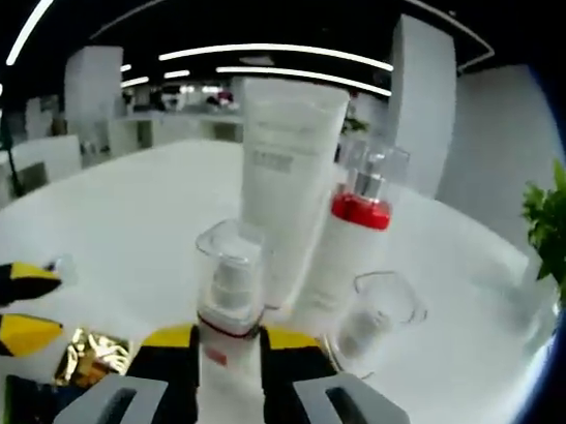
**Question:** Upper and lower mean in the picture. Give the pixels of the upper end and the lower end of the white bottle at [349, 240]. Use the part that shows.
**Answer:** [377, 141] and [306, 334]

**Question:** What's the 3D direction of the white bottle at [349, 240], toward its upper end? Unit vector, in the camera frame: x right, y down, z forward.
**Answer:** [0.21, -0.92, -0.32]

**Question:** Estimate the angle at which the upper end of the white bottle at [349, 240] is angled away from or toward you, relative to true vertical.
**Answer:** Away from me by 7°.

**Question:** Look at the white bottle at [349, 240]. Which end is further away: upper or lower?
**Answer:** The lower end.

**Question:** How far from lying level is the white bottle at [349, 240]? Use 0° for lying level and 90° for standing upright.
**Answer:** 83°.

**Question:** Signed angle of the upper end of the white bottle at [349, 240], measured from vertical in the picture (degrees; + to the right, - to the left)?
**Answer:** 20

